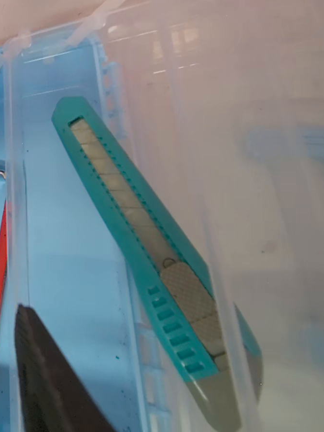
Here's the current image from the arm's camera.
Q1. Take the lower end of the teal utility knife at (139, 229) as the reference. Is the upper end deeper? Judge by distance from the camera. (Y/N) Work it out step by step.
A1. Ends: upper (67, 95); lower (246, 429)
Axis, lower to upper (right, down, forward): [-0.45, -0.88, 0.15]
Result: Y

